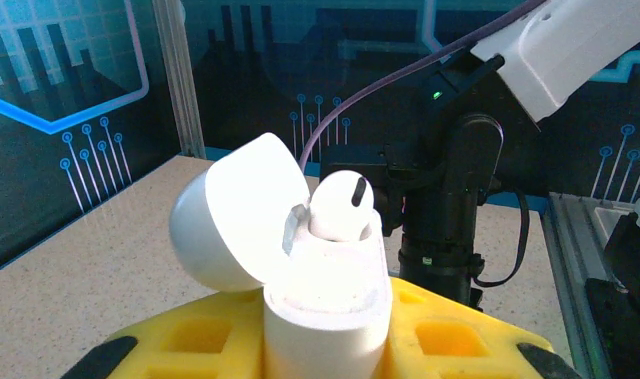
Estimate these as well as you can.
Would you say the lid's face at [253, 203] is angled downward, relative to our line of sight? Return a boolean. False
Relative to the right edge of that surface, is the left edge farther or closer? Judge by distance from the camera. Closer
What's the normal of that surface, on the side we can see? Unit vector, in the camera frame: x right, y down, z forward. (0.87, -0.42, -0.25)
